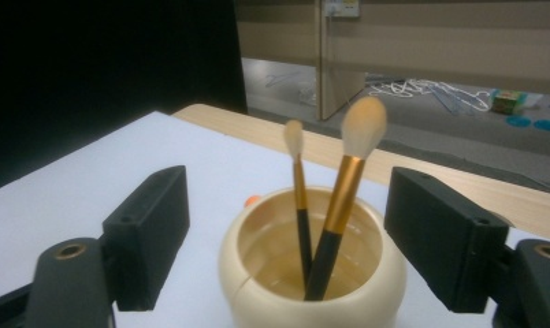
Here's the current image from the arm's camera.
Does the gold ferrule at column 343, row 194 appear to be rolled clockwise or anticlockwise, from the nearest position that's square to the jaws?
Clockwise
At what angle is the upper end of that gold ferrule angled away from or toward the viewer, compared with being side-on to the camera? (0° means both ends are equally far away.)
Toward the viewer by 7°
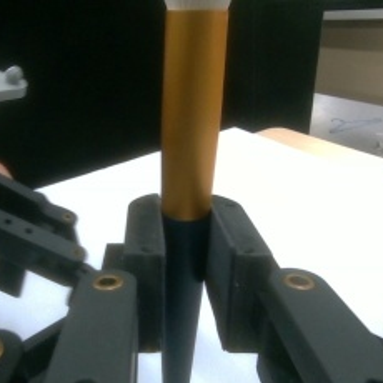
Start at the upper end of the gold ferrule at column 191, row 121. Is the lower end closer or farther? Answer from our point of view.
Farther
